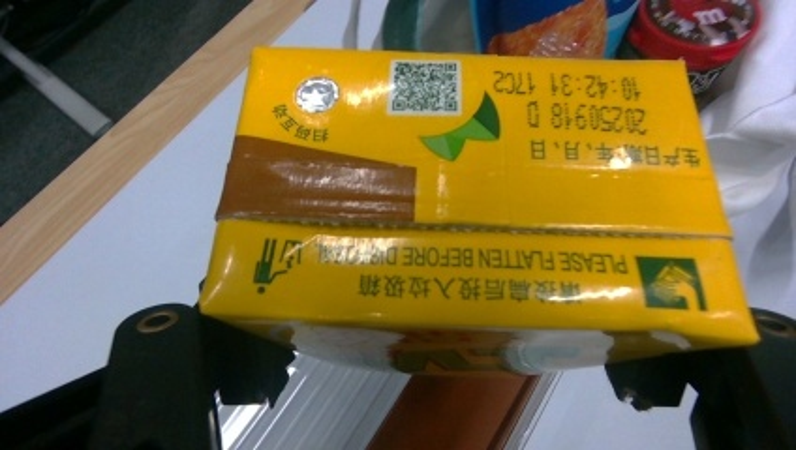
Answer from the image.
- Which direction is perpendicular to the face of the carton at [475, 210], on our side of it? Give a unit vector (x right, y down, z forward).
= (-0.02, -0.32, -0.95)
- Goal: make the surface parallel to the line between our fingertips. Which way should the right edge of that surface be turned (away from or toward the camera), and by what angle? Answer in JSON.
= {"turn": "away", "degrees": 1}
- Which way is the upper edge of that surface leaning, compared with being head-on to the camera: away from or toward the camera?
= Away.
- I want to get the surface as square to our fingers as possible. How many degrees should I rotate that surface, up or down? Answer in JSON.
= {"turn": "down", "degrees": 36}
